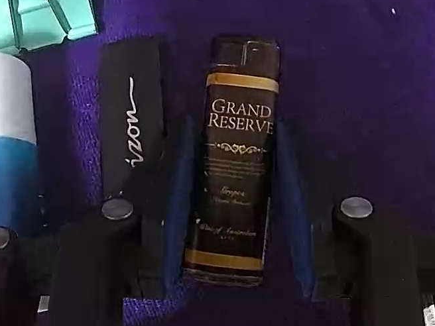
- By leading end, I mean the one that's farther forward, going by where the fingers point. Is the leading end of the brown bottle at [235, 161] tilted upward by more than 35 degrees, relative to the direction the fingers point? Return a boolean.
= True
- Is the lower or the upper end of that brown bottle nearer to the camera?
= Lower.
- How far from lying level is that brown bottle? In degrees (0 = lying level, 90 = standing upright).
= 1 degree.
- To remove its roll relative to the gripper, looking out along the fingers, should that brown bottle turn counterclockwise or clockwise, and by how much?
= Turn it CCW by 8 degrees.
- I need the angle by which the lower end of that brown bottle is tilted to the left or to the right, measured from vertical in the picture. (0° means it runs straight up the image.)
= Left by 6 degrees.
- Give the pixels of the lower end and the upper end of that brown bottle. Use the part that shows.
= [222, 283] and [247, 37]
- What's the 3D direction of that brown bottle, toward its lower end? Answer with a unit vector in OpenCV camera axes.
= (-0.11, 0.98, -0.15)
